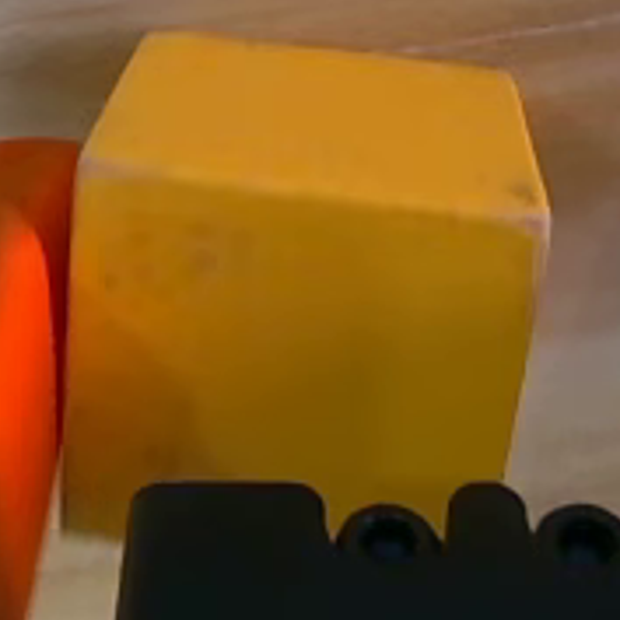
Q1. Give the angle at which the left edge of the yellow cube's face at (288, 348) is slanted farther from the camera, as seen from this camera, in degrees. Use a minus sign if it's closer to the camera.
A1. 4

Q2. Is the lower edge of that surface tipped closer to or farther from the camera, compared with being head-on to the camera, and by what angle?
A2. farther by 30°

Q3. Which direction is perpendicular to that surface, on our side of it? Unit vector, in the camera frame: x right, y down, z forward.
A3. (-0.05, 0.48, -0.88)

